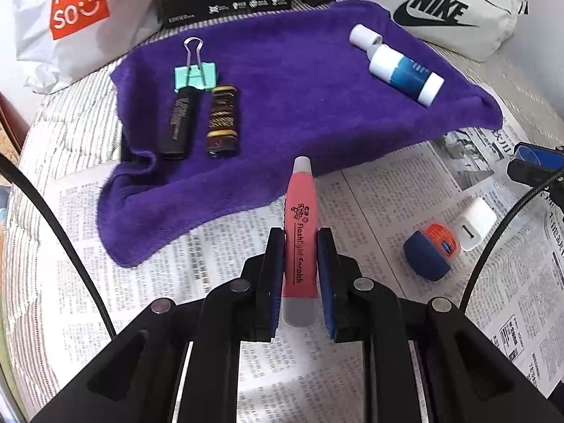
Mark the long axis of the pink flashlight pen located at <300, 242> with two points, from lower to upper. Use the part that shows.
<297, 327> and <303, 156>

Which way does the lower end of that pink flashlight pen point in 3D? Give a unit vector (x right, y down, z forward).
x=-0.06, y=0.96, z=-0.29

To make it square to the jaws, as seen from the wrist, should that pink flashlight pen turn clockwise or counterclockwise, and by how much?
turn it 3° CCW

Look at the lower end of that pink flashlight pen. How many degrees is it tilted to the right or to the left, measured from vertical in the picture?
2° left

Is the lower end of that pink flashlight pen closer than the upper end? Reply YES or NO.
YES

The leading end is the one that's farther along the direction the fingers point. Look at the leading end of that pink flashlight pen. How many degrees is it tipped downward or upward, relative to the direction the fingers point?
49° up

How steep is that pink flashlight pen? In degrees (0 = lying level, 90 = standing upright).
9°

